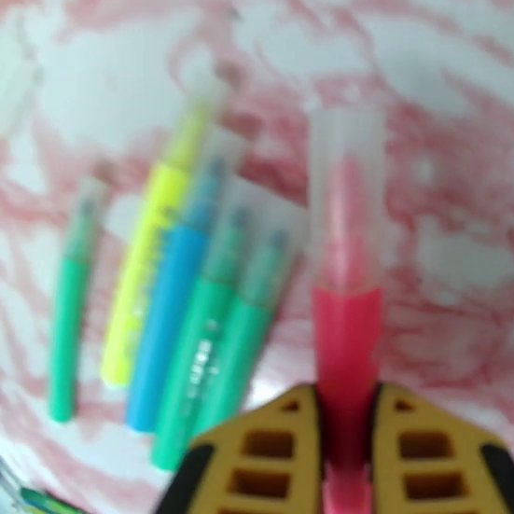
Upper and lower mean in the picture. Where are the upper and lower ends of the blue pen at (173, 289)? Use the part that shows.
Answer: (226, 148) and (137, 431)
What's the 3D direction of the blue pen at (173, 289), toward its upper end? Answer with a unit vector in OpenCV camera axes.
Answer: (0.37, -0.92, -0.15)
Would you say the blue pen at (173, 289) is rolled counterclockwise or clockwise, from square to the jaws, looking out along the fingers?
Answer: clockwise
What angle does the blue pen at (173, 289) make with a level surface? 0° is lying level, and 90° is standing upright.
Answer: 2 degrees
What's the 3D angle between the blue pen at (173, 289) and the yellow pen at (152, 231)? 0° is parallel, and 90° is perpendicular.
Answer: 1 degree
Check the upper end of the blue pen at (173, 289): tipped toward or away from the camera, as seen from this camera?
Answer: toward
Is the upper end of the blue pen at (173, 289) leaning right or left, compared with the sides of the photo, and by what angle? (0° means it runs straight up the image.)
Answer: right by 17 degrees
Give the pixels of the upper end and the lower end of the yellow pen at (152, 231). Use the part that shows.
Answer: (217, 80) and (111, 386)
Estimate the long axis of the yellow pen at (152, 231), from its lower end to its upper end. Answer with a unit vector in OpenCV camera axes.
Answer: (0.37, -0.92, -0.15)
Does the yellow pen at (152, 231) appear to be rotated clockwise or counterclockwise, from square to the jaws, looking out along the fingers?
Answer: clockwise
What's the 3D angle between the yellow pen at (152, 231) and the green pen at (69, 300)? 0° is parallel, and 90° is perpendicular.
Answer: 4 degrees
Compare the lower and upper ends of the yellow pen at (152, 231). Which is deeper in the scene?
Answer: lower
